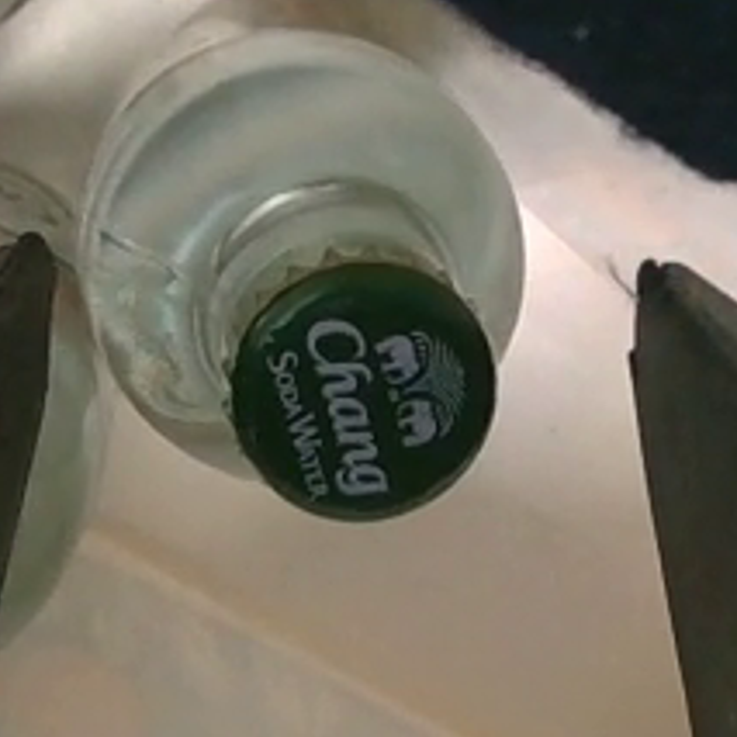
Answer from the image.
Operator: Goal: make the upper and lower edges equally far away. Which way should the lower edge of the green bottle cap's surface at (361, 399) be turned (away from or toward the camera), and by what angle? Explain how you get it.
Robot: Normal (right, down, forward): (0.15, 0.33, -0.93)
Result: Turn it 20 deg toward the camera
